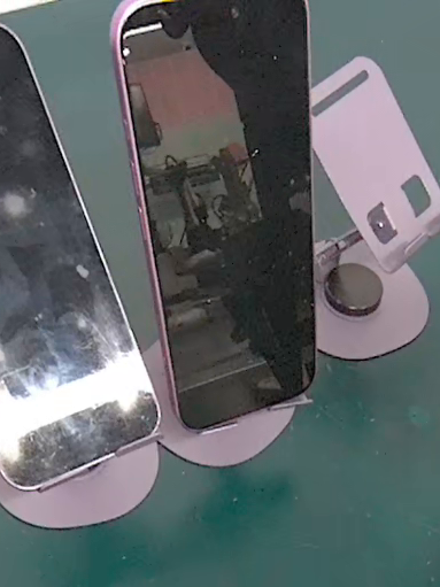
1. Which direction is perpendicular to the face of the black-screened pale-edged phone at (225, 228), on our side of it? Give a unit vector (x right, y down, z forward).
[0.38, 0.30, -0.88]
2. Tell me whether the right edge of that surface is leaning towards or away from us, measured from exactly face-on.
Away.
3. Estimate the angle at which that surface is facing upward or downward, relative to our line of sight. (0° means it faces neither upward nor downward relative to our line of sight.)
16 degrees down.
